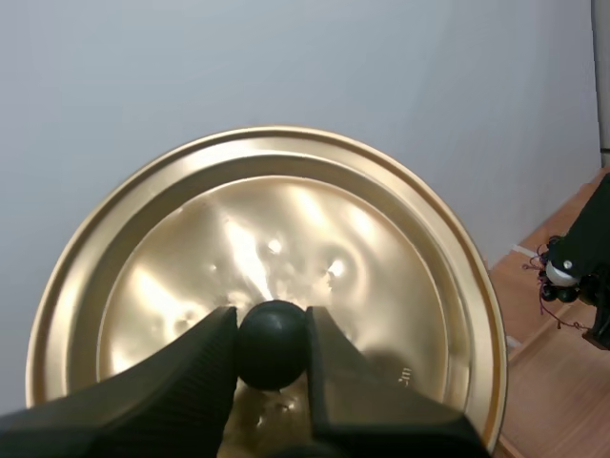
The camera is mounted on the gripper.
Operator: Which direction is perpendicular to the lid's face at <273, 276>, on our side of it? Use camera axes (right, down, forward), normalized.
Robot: x=-0.02, y=-0.23, z=-0.97
